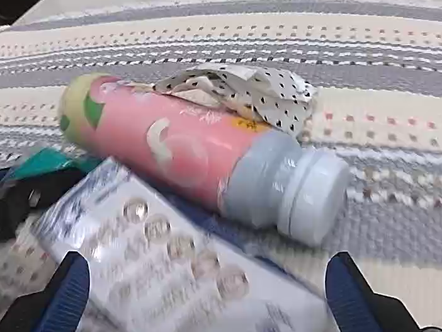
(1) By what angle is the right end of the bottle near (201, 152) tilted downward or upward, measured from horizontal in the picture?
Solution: 24° down.
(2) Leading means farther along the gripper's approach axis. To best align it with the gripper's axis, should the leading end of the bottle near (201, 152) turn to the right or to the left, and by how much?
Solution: Turn it 56° right.
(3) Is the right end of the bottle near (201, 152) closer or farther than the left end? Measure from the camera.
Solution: Closer.
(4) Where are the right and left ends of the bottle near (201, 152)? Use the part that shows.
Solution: (338, 214) and (64, 90)
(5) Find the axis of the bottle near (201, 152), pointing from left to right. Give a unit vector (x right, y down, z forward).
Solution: [0.82, 0.37, -0.44]
